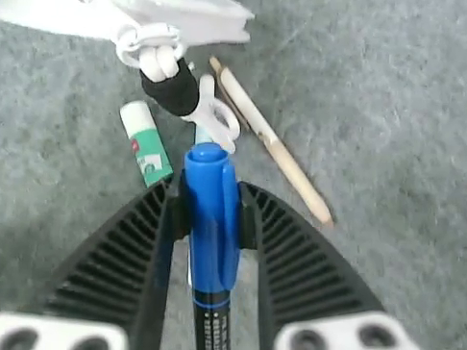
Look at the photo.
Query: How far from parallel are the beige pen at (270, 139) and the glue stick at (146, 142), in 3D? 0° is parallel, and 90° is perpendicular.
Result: 13°
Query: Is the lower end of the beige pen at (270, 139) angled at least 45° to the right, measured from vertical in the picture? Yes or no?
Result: no
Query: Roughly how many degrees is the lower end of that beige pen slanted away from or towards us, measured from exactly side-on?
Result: 7° towards
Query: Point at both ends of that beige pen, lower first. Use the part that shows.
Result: (331, 225) and (211, 57)
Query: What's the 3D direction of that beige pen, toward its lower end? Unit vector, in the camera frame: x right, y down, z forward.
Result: x=0.56, y=0.82, z=-0.11
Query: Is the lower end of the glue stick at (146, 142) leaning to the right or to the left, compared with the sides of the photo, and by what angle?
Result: 20° right
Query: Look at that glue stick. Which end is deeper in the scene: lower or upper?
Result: upper
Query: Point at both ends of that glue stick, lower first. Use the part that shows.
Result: (160, 182) and (131, 102)
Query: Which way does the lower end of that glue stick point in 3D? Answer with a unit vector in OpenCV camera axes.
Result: x=0.38, y=0.90, z=-0.21
